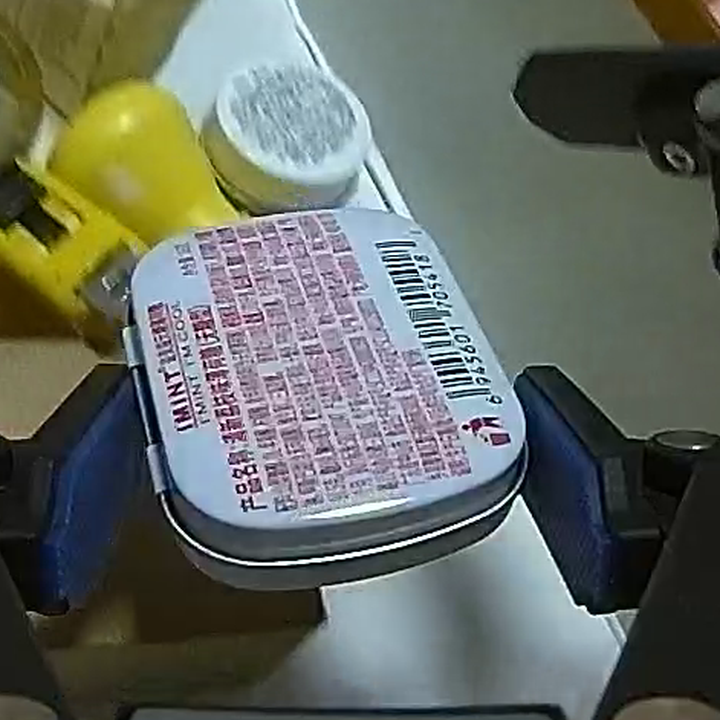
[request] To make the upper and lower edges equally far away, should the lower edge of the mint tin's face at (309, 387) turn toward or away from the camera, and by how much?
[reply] turn it 41° away from the camera
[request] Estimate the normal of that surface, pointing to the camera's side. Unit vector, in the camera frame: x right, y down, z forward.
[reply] (0.05, -0.67, -0.74)
